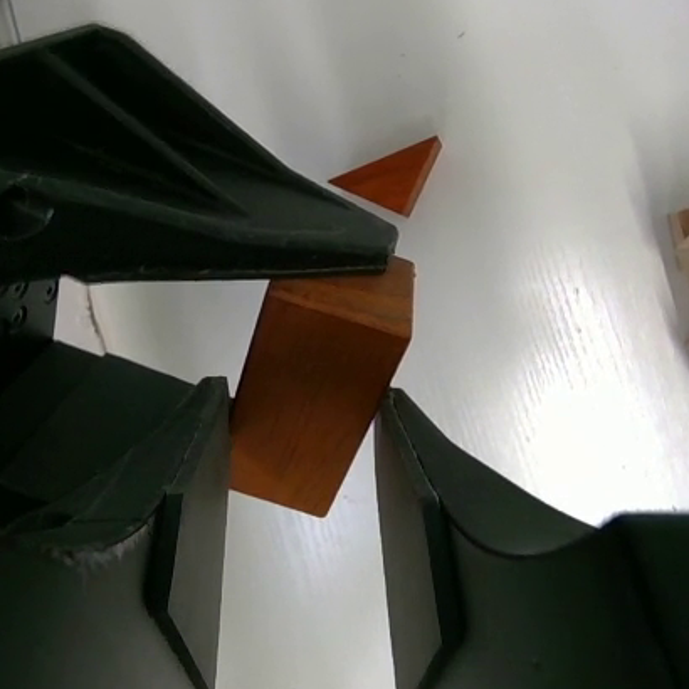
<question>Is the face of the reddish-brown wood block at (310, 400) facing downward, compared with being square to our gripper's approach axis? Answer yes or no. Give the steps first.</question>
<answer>Normal (right, down, forward): x=-0.11, y=0.59, z=-0.80
Fingers: x=-0.04, y=-0.79, z=0.61
Result: No.</answer>
